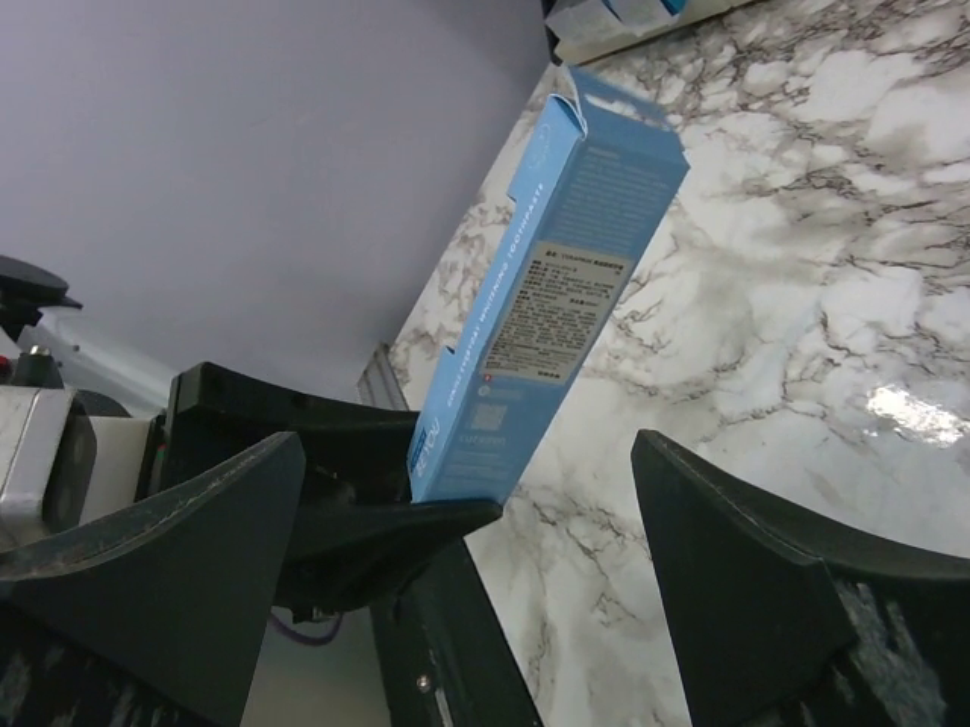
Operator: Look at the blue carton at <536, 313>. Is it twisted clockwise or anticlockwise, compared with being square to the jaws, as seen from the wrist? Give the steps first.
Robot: Ends: upper <643, 99>; lower <436, 511>
Axis, lower to upper (right, down, forward): (0.35, -0.75, -0.56)
Fingers: (0.00, -0.76, 0.65)
Result: clockwise
